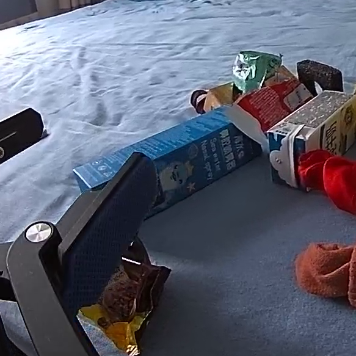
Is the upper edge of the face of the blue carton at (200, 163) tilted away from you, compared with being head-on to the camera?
no
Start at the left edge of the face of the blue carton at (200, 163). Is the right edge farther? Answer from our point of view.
yes
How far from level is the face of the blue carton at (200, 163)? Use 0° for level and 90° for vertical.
85°
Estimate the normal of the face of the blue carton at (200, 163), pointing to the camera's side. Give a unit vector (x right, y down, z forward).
x=0.54, y=0.29, z=-0.80
